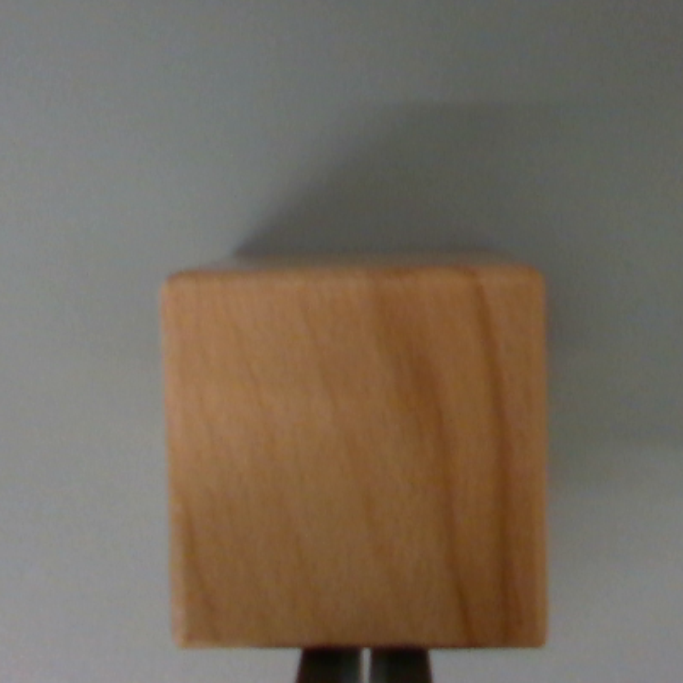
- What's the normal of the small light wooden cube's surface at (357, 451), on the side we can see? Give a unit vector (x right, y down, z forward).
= (-0.05, 0.16, -0.99)
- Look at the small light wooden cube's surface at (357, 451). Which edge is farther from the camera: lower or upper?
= Lower.
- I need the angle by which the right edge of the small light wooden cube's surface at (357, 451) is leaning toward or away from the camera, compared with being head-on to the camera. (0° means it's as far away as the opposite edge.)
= 2 degrees toward.
